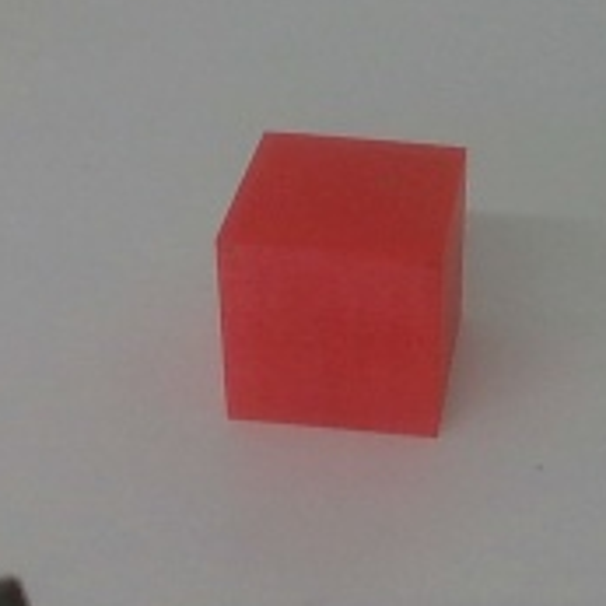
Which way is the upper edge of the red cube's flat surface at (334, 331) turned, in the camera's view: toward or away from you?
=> Toward.
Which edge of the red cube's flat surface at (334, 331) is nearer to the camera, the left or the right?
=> Right.
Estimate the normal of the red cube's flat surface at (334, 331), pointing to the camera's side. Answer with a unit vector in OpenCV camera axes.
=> x=-0.18, y=0.59, z=-0.79
